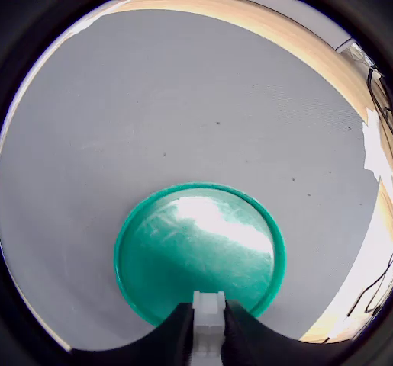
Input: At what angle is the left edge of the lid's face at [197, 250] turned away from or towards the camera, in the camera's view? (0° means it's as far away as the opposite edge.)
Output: towards the camera by 2 degrees
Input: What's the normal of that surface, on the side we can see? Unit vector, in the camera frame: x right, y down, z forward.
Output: x=0.03, y=-0.09, z=-1.00
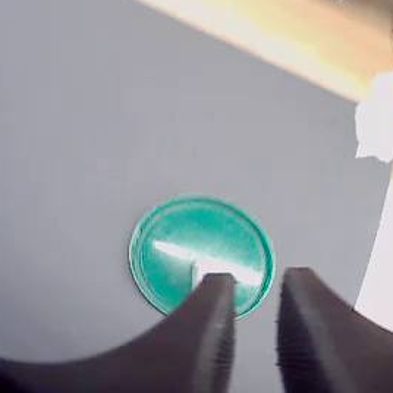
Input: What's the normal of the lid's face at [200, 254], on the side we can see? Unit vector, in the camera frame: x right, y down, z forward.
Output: x=0.13, y=-0.25, z=-0.96
